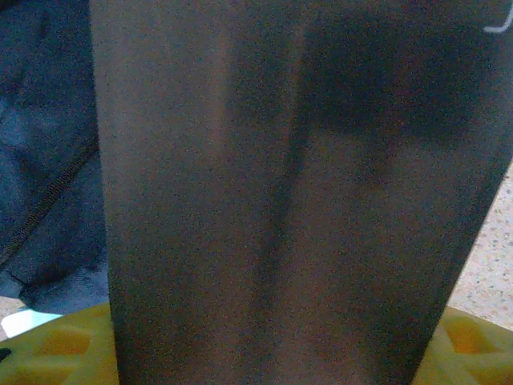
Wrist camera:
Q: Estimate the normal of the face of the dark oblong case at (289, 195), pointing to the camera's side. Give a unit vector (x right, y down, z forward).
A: x=-0.05, y=0.35, z=-0.94
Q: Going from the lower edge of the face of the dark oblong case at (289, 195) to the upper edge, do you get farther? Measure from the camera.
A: No.
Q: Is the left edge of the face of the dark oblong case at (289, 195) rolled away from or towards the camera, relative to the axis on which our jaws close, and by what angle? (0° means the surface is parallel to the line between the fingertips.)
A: 2 degrees away from the camera.
